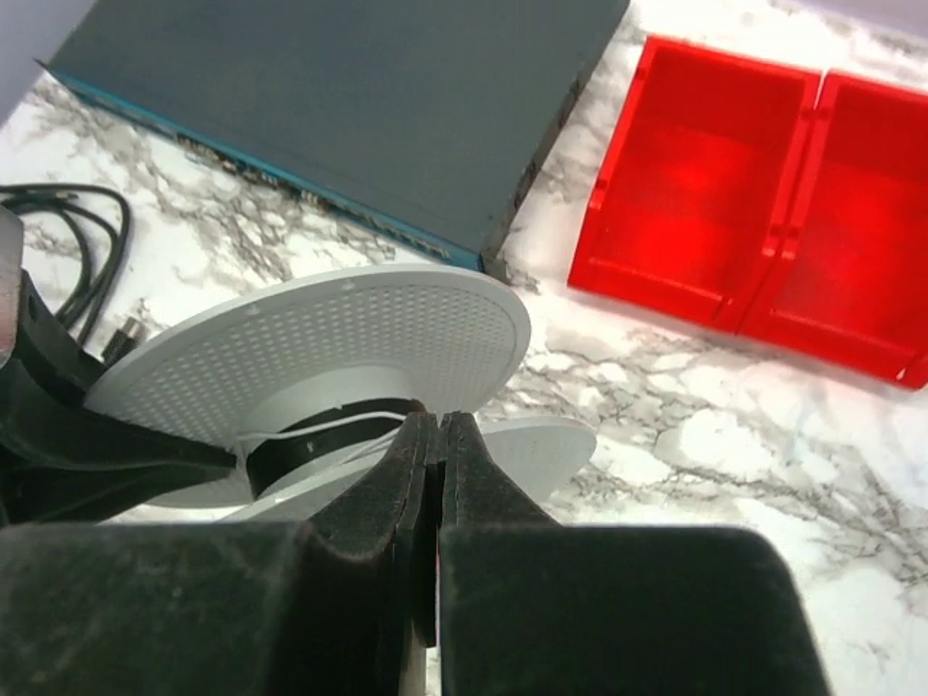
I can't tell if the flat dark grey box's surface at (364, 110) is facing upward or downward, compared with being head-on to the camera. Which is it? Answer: upward
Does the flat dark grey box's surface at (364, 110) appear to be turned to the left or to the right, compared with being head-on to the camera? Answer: to the left
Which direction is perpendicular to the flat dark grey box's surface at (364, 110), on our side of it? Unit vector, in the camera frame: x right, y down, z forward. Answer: [-0.13, -0.24, -0.96]
